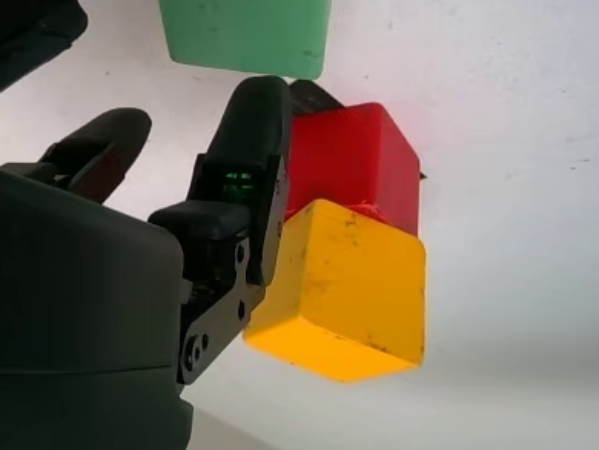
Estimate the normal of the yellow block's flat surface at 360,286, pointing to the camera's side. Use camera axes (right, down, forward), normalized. (0.47, -0.33, -0.82)
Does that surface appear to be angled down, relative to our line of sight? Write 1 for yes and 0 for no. 0
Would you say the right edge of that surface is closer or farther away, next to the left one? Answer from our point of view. farther away
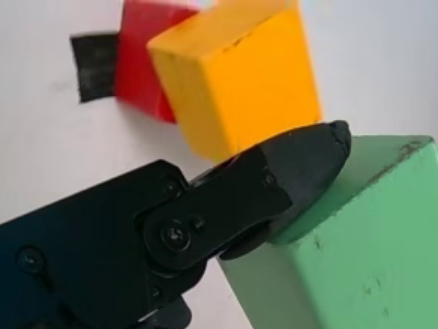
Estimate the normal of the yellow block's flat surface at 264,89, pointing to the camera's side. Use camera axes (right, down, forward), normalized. (0.47, 0.23, -0.85)
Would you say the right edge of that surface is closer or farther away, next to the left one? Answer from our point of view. farther away
